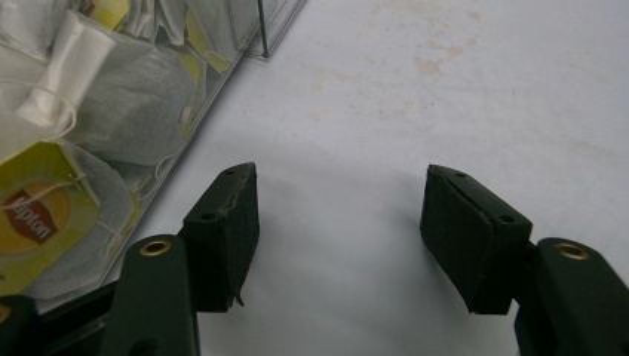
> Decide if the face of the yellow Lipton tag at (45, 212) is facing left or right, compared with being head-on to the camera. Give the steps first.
Normal (right, down, forward): (0.93, 0.30, -0.20)
Result: right
